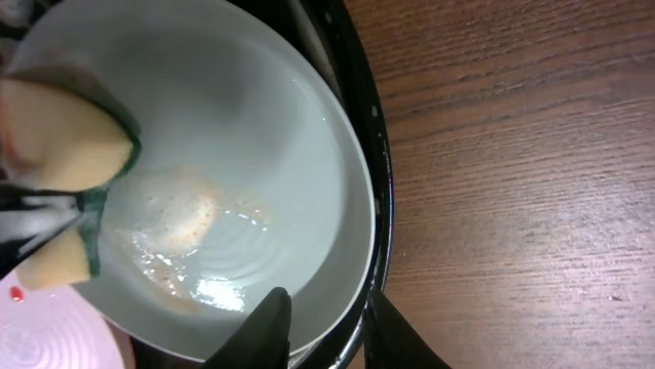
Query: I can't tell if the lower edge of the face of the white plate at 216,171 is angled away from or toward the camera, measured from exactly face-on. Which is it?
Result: Away
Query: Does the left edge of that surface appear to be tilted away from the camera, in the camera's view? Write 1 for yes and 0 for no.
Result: 1
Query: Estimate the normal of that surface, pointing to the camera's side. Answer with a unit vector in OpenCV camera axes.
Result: (-0.18, 0.34, -0.92)
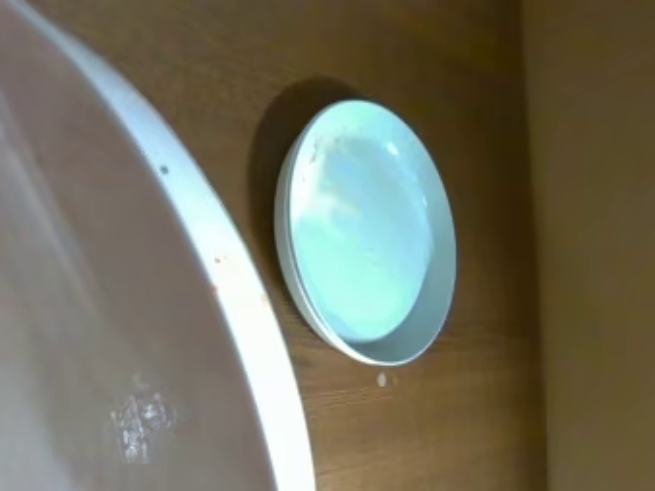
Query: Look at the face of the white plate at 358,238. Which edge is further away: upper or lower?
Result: Upper
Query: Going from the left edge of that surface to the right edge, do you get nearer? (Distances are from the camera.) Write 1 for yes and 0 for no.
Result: 0
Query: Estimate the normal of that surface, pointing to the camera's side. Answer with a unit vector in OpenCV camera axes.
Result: (0.72, -0.14, -0.68)
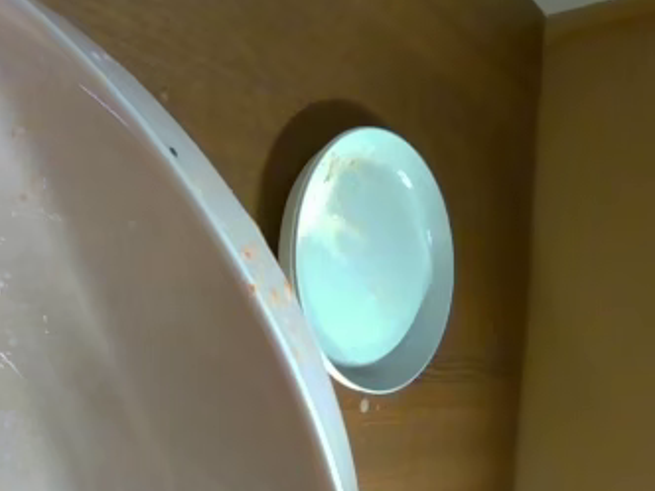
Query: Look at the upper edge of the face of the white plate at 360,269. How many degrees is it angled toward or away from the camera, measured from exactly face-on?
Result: 0 deg
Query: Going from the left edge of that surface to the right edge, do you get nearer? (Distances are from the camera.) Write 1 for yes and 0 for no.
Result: 0
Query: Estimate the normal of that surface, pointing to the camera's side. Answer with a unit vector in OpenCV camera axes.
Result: (0.74, -0.03, -0.67)
